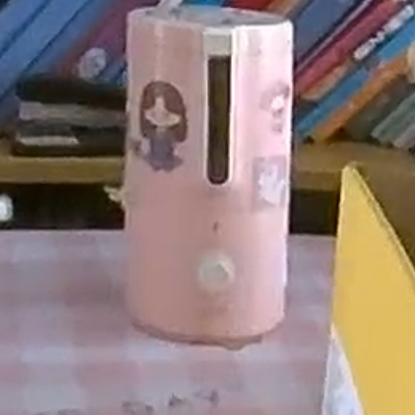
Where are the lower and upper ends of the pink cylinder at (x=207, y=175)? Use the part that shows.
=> (x=199, y=344) and (x=210, y=8)
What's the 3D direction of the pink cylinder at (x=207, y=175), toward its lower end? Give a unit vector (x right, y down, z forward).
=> [-0.05, 0.97, 0.25]
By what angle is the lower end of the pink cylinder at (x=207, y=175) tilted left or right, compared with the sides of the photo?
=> 2 deg left
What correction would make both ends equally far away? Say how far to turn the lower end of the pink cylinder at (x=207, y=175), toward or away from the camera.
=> turn it 13 deg toward the camera
